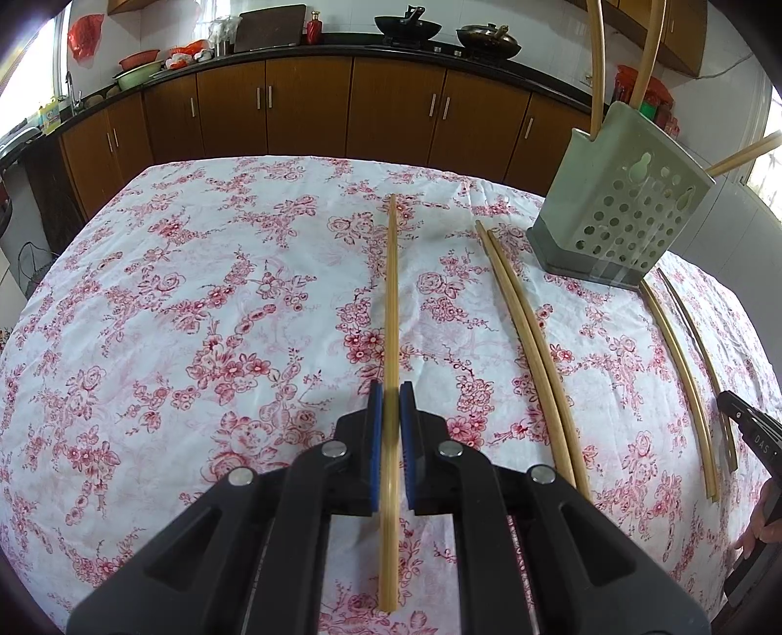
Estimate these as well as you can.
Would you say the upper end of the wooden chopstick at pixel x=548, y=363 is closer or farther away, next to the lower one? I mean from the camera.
Farther away.
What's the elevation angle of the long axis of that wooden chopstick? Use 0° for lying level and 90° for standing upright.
0 deg.
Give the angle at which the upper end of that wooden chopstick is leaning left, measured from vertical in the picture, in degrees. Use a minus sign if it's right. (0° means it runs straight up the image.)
20
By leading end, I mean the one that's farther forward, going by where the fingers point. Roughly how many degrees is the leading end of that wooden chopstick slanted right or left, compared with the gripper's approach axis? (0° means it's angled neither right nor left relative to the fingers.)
Left by 5 deg.
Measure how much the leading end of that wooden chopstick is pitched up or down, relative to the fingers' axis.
Up by 36 deg.
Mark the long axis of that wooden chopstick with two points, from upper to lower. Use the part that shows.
x=489, y=230 and x=586, y=502
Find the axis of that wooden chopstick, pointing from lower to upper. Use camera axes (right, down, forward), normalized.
[-0.07, -0.78, 0.62]
